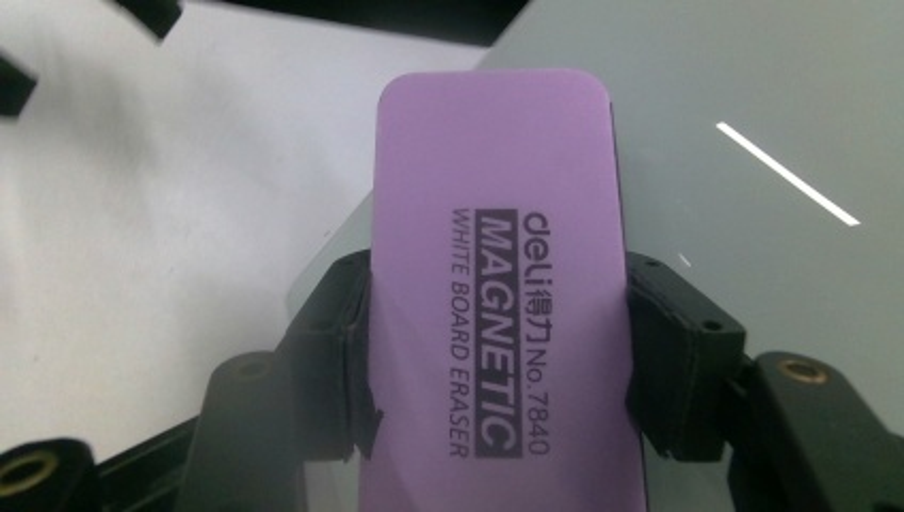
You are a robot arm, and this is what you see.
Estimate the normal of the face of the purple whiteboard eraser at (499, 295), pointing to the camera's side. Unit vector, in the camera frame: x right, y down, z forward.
x=-0.07, y=-0.26, z=-0.96
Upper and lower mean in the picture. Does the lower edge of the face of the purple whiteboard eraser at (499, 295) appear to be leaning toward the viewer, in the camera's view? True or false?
True
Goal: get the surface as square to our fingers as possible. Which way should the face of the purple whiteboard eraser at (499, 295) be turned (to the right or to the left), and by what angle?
Turn it right by 6°
